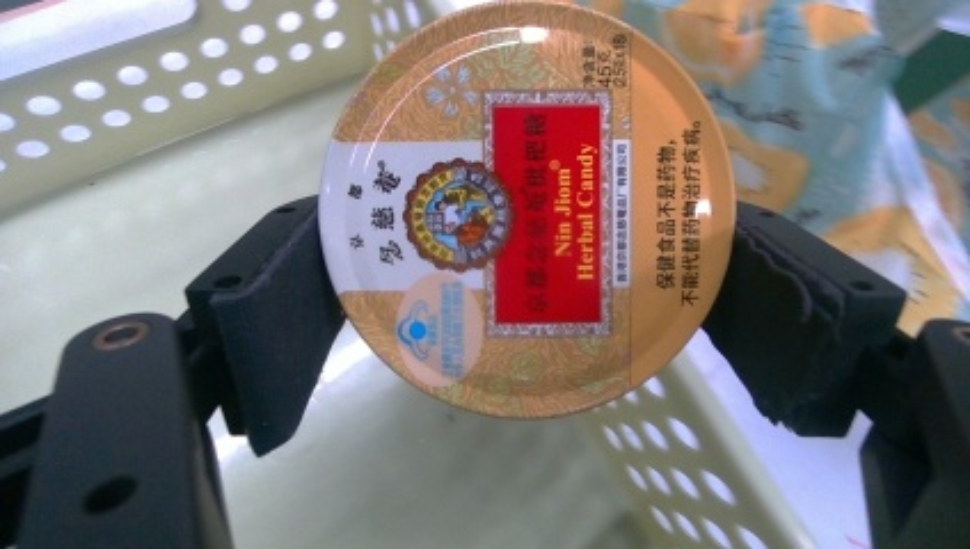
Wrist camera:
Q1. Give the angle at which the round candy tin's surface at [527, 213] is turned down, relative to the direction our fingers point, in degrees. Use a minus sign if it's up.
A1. -16

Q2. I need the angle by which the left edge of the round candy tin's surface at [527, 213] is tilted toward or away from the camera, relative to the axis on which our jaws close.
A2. 0 degrees

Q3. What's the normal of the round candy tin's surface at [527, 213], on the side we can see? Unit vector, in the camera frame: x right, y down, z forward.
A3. [0.00, 0.02, -1.00]

